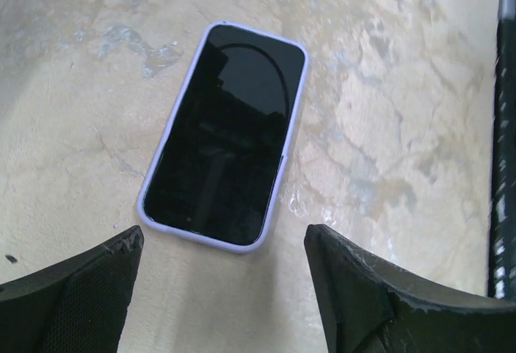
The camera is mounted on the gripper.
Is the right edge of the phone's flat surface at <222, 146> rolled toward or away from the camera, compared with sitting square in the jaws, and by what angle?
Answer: 6 degrees away
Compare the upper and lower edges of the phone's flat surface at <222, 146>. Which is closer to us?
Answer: lower
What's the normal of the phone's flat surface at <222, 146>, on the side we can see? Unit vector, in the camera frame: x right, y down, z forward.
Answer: x=0.14, y=-0.31, z=-0.94
